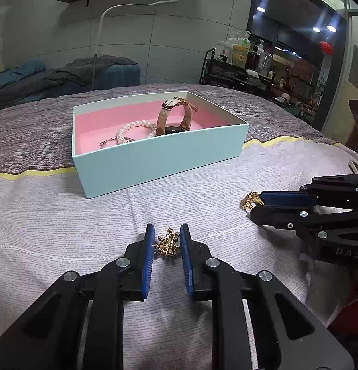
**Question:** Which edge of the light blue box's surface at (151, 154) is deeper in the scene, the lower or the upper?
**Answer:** lower

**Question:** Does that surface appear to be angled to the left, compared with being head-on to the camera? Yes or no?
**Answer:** no

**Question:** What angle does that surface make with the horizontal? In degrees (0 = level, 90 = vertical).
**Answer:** 89 degrees

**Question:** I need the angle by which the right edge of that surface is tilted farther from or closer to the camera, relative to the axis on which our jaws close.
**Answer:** farther by 26 degrees

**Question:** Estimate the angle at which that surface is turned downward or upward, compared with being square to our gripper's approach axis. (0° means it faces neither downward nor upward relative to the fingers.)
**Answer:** down by 28 degrees

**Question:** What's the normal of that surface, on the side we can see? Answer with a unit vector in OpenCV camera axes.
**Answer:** [0.48, 0.63, -0.61]

